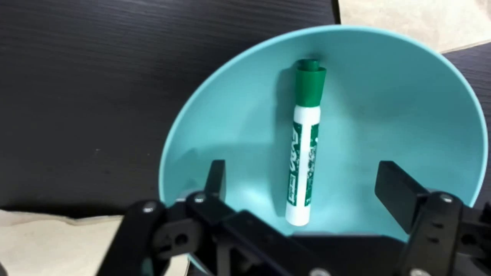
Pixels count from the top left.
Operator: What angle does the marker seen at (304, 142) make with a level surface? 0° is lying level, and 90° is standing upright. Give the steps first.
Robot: Ends: lower (296, 225); upper (312, 59)
Axis, upper to lower (right, down, forward): x=0.00, y=0.91, z=0.41
Up: x=0.03, y=0.40, z=-0.92
Result: 1 degree
